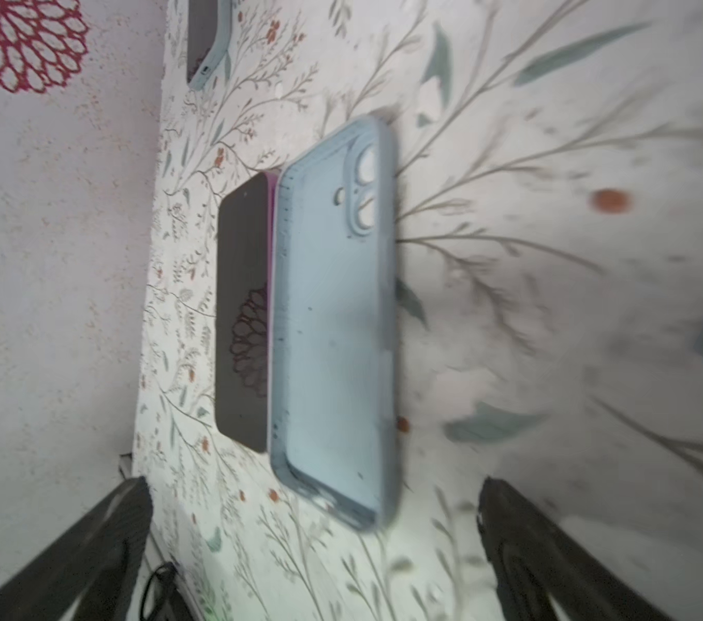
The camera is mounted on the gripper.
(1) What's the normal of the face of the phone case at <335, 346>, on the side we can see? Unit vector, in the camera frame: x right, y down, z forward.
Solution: [-0.71, -0.04, -0.71]
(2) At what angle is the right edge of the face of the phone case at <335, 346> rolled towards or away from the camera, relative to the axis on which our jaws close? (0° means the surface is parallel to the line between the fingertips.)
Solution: towards the camera by 51 deg
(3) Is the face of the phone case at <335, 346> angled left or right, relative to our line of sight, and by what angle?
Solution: left by 48 deg
